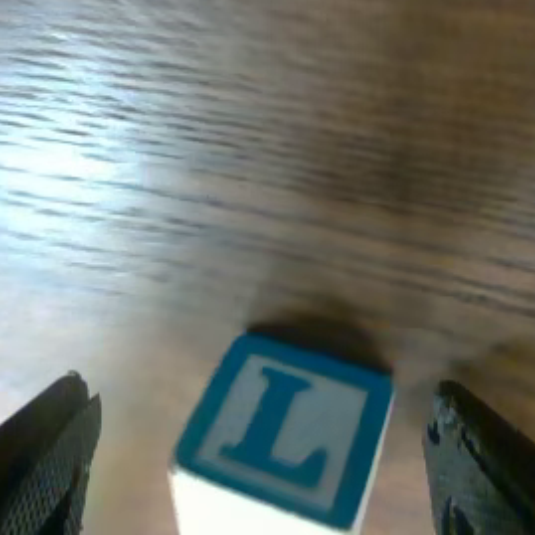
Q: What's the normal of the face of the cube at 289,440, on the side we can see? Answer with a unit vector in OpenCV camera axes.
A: x=0.02, y=-0.68, z=-0.73
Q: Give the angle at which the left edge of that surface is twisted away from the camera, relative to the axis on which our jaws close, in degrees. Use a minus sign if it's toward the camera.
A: 0
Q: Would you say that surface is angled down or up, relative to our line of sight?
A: up
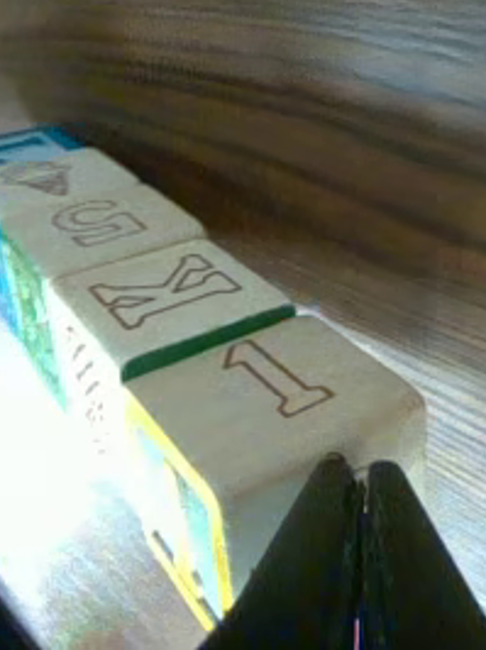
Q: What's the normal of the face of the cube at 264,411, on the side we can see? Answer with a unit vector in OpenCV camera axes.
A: x=-0.11, y=-0.82, z=-0.57
